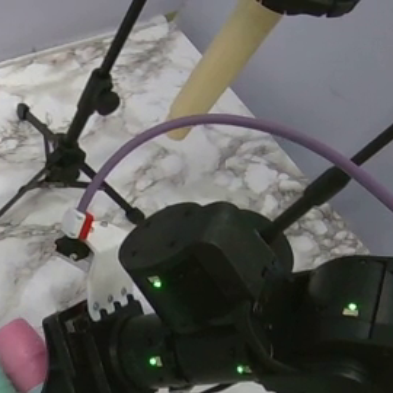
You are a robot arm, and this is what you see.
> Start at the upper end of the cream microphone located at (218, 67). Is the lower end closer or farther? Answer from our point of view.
farther
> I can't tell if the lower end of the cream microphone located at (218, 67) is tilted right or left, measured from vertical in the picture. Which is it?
left
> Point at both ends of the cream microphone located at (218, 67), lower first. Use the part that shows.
(174, 122) and (269, 5)
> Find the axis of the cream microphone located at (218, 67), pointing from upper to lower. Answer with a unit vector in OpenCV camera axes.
[-0.53, 0.53, 0.67]
